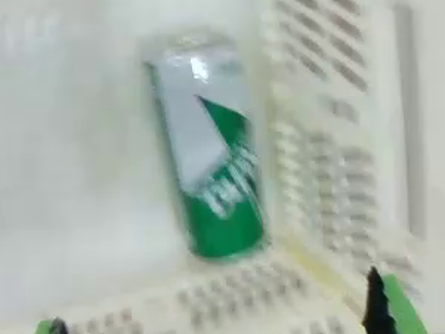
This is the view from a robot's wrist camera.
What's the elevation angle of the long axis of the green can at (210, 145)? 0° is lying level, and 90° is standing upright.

1°

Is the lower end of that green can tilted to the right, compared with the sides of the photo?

yes

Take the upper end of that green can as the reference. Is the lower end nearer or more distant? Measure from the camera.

more distant

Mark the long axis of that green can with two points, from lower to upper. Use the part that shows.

(230, 256) and (190, 33)

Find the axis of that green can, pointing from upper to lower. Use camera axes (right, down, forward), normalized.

(0.16, 0.93, 0.33)

